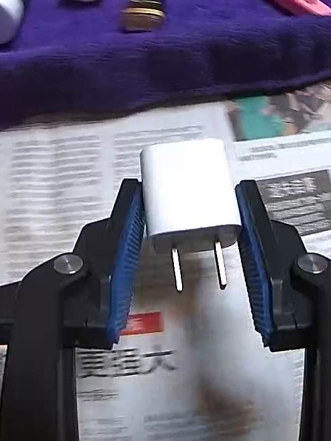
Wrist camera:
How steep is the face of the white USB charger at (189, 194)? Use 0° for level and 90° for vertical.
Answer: 3°
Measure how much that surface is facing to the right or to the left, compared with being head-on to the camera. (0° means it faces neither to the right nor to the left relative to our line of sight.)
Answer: right by 5°
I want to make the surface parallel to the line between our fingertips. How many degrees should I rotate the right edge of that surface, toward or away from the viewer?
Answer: turn it toward the viewer by 3°
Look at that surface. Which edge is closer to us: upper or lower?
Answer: lower
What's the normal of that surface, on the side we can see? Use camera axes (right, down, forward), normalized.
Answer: (0.02, -0.31, -0.95)
